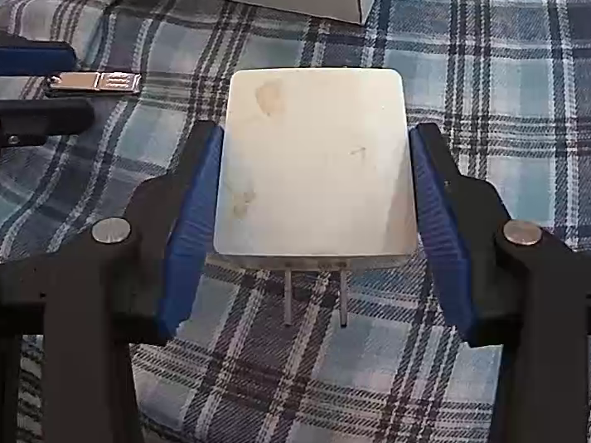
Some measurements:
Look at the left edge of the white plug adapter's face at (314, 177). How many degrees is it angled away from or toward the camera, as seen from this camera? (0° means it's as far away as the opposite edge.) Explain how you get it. Normal (right, down, forward): x=-0.06, y=-0.20, z=-0.98
Result: Away from the camera by 2 degrees
